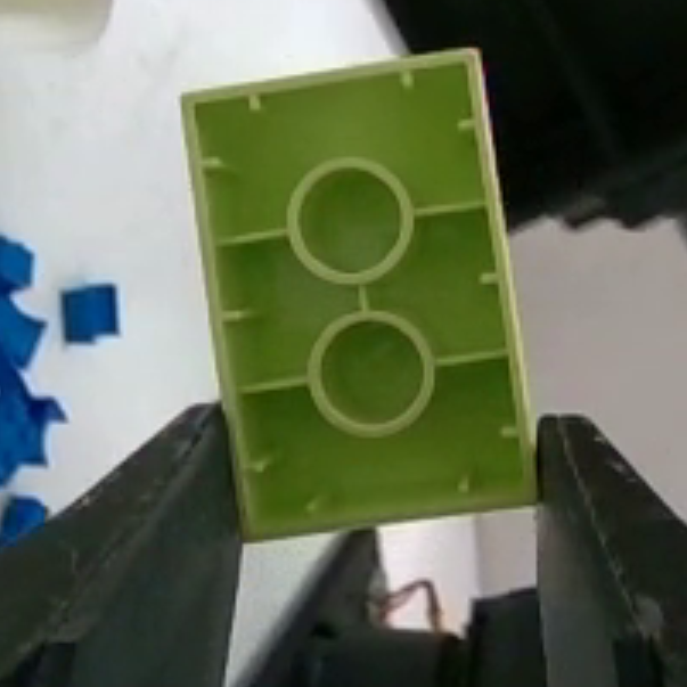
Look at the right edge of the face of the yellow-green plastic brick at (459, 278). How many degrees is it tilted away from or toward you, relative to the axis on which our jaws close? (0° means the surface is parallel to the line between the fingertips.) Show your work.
Normal (right, down, forward): x=-0.09, y=0.02, z=-1.00
Line between the fingertips: x=1.00, y=-0.01, z=-0.09
Result: 0°.
